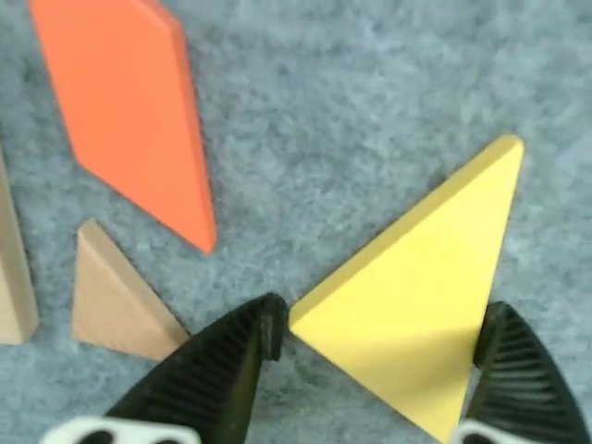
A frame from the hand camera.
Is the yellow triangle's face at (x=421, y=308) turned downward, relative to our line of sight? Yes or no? Yes
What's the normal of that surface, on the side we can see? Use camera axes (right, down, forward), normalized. [-0.01, 0.42, -0.91]
